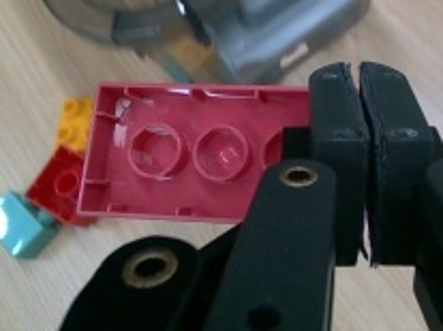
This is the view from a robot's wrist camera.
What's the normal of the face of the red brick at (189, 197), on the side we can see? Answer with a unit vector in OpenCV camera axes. [-0.27, -0.05, -0.96]
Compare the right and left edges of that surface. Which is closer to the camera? The right edge.
